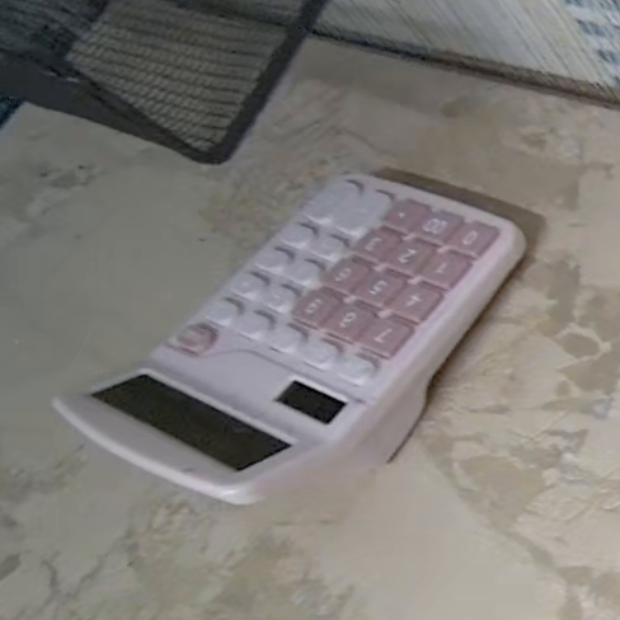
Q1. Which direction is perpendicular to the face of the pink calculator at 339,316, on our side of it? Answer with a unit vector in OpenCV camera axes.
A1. [-0.63, -0.60, -0.50]

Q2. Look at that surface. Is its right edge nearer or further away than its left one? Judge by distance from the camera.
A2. nearer

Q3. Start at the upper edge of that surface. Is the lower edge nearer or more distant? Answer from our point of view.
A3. nearer

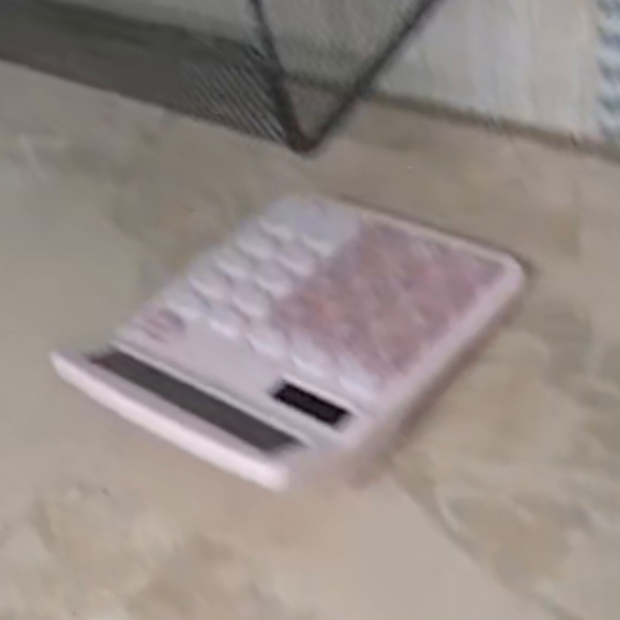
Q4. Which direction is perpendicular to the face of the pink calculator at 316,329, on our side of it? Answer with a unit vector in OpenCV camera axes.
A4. [-0.14, -0.78, -0.61]

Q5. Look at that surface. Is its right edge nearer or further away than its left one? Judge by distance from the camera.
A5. nearer

